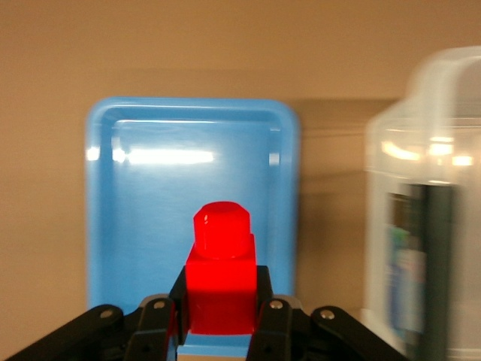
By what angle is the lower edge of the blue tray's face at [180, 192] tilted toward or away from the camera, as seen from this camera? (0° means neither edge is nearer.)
6 degrees away

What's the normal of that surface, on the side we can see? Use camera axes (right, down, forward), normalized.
x=-0.02, y=0.06, z=-1.00

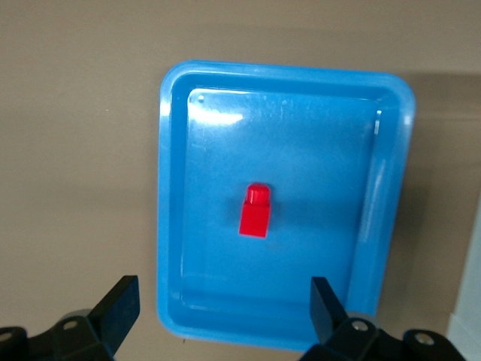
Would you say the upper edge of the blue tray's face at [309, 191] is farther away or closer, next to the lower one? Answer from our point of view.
closer

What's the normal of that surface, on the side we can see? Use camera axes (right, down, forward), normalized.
x=-0.08, y=0.20, z=-0.98

